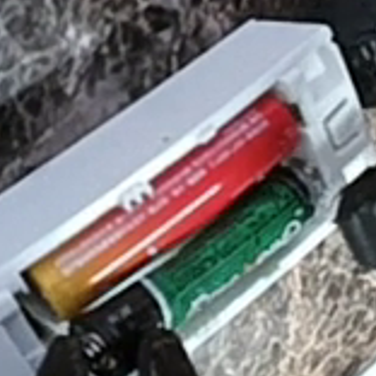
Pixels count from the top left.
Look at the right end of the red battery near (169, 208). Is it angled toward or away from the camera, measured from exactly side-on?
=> away
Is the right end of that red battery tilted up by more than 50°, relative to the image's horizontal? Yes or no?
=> no
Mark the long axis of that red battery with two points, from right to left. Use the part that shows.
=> (295, 114) and (40, 297)
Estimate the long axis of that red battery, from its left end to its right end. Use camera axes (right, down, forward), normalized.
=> (0.75, -0.55, 0.36)
